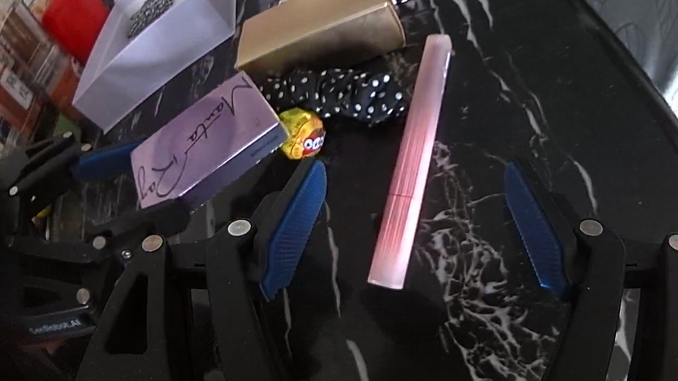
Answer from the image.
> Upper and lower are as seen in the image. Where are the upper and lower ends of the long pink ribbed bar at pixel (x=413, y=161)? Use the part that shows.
(x=438, y=33) and (x=385, y=287)
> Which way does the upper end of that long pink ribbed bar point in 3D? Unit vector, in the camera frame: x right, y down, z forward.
[0.27, -0.95, 0.17]
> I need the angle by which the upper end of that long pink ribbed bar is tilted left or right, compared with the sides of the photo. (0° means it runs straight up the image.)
12° right
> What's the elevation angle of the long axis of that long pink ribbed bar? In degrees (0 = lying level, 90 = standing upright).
1°
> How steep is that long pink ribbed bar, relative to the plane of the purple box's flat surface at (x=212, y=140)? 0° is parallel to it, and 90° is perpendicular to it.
7°
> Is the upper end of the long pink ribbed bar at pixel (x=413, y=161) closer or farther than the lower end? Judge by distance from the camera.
Farther
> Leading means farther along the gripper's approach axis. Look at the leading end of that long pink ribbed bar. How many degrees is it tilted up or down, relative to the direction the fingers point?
42° up
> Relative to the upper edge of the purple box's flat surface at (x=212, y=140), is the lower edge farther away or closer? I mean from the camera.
Closer
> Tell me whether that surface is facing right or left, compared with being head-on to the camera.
Left
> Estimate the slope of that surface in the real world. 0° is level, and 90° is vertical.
12°
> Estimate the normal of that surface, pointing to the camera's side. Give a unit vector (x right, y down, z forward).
[-0.23, -0.35, -0.91]
